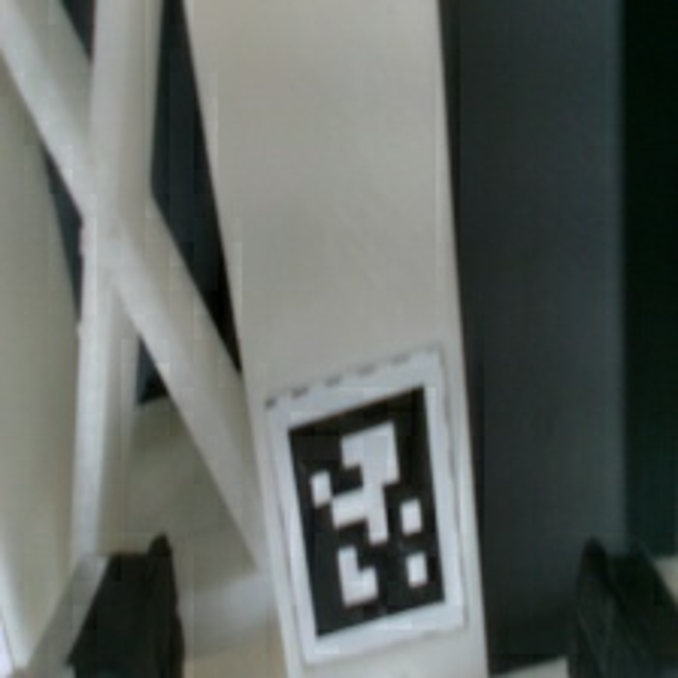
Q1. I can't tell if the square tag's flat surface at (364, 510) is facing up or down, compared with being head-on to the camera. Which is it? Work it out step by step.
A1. Normal (right, down, forward): (-0.03, 0.27, -0.96)
Result: down

